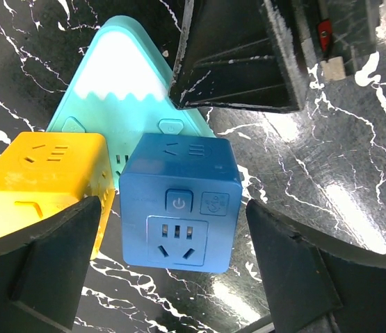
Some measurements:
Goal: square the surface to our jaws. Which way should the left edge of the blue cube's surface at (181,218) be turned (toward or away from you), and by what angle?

turn it 4° toward me

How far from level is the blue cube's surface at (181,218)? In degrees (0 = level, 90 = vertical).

4°

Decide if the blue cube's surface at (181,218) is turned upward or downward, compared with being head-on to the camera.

down

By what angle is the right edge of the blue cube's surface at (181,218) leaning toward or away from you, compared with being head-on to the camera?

4° toward

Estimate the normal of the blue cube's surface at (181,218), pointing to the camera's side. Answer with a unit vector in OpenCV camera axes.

[-0.01, 0.39, -0.92]

